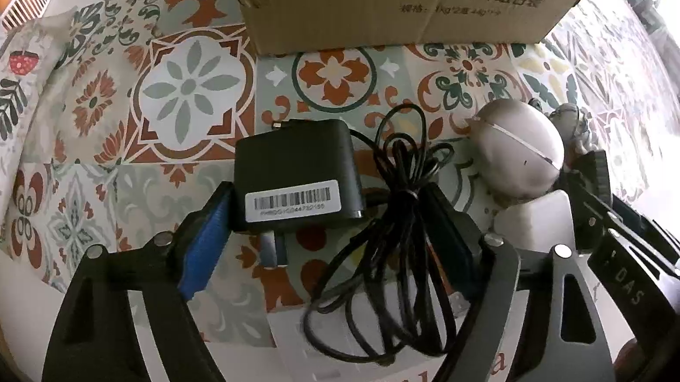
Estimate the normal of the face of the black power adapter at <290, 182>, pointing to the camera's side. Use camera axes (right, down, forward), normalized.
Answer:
(-0.18, -0.28, -0.94)
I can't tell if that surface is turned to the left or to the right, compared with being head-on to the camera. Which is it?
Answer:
To the left.
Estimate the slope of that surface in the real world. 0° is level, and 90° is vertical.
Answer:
16 degrees.
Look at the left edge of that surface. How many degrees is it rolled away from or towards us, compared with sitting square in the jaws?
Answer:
14 degrees away from us.
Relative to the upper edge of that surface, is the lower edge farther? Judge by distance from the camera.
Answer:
No.
